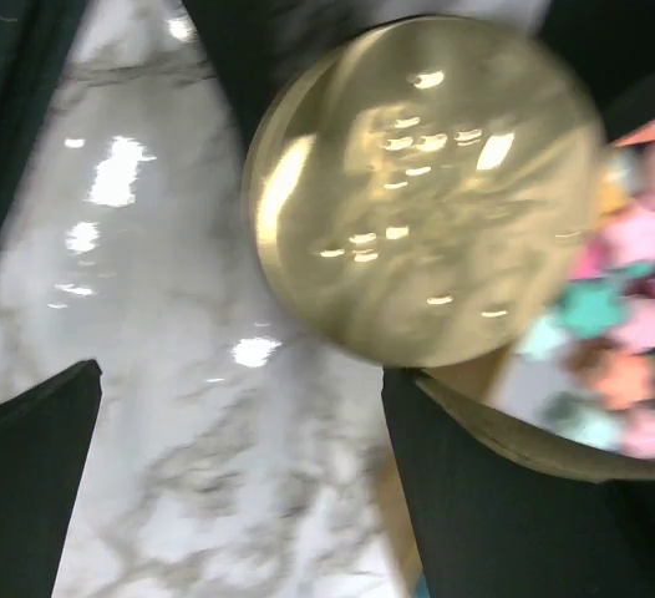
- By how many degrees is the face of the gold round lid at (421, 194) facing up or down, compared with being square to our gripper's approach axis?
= 32 degrees up
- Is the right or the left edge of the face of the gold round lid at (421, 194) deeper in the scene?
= Right
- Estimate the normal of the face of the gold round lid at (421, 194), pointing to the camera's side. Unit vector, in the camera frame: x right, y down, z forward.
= x=0.12, y=0.29, z=-0.95
